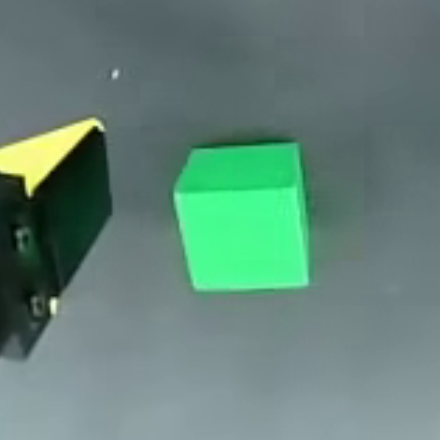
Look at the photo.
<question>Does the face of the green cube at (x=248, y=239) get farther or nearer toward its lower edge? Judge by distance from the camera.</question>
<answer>farther</answer>
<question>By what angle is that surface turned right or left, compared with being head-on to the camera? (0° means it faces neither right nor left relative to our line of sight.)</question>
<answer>7 degrees left</answer>
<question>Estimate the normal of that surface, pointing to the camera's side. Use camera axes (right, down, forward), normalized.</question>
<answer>[-0.14, 0.50, -0.85]</answer>
